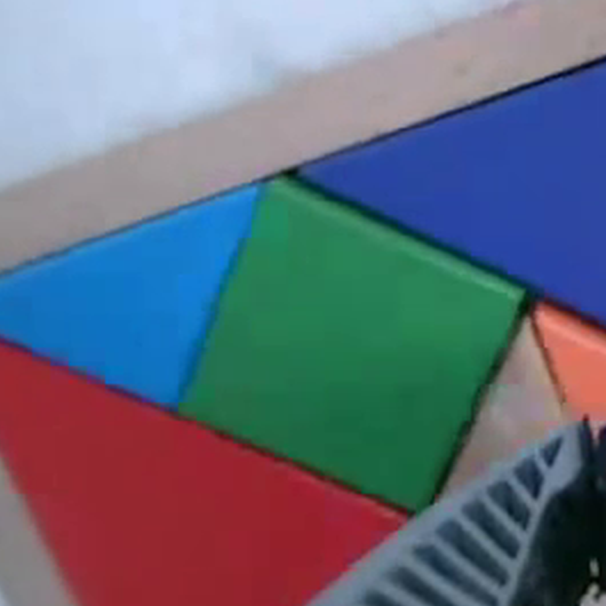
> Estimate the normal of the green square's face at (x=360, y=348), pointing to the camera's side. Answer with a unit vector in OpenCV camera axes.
x=-0.31, y=0.25, z=-0.91
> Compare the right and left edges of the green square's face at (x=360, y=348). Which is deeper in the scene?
the left edge
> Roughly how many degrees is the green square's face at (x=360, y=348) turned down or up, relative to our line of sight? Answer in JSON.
{"direction": "down", "degrees": 18}
